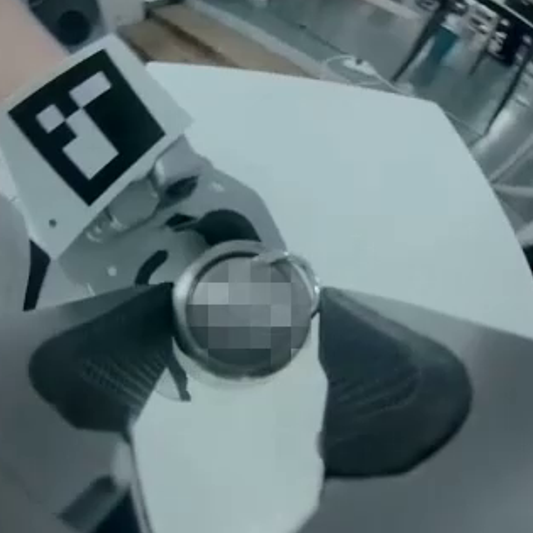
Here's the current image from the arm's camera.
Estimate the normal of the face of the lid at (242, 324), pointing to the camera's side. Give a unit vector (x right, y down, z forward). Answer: (0.10, 0.05, -0.99)
